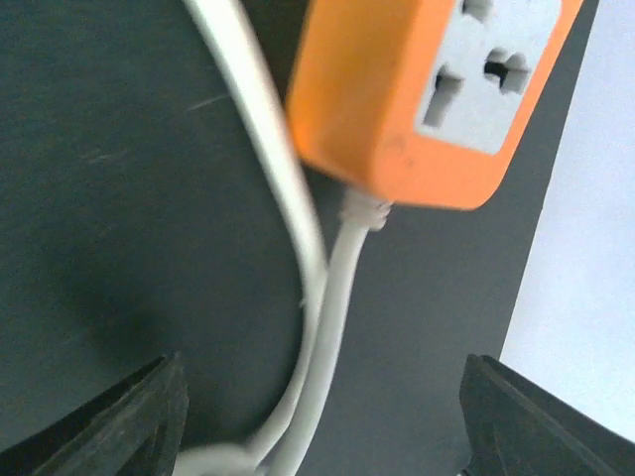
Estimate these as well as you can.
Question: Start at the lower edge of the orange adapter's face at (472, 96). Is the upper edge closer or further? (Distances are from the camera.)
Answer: closer

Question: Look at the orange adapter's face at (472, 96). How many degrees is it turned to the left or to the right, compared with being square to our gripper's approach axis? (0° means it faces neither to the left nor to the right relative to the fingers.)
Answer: right by 31°

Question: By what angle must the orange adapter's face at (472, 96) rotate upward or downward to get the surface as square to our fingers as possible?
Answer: turn it up by 8°

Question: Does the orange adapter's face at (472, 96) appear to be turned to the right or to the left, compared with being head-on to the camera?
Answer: right

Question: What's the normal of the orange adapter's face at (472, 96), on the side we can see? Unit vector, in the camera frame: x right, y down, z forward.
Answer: x=0.50, y=0.47, z=-0.73

